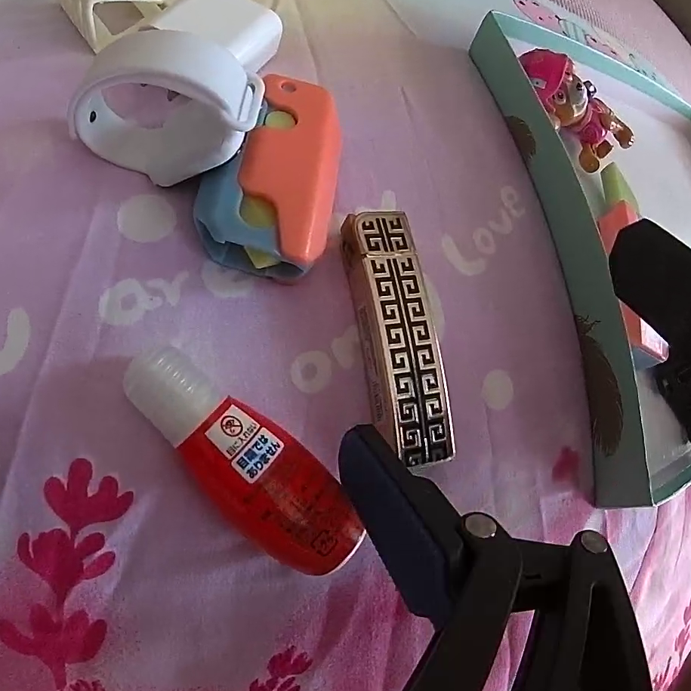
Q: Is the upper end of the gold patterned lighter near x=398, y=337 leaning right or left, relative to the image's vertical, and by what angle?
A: Left by 11 deg
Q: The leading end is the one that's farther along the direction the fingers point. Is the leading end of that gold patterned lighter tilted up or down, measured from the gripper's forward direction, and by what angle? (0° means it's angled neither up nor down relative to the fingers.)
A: Up by 54 deg
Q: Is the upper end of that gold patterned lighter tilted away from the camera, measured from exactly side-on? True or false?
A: True
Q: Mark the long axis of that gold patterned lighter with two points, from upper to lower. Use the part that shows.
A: x=366, y=208 and x=417, y=468
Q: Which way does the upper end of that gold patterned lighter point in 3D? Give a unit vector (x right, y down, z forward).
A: [-0.17, -0.96, 0.21]
